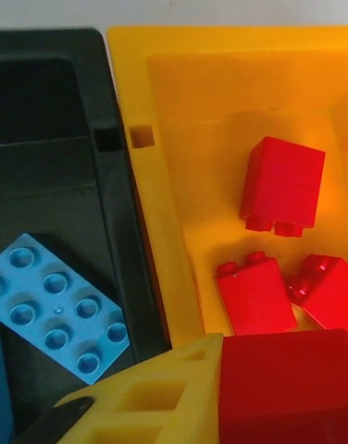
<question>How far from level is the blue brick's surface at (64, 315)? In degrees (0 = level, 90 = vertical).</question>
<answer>4°.</answer>
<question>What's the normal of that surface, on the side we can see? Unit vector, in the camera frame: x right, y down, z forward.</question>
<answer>(0.03, -0.10, -0.99)</answer>
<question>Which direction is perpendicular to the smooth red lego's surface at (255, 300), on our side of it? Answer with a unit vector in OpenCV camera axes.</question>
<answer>(-0.02, -0.04, -1.00)</answer>
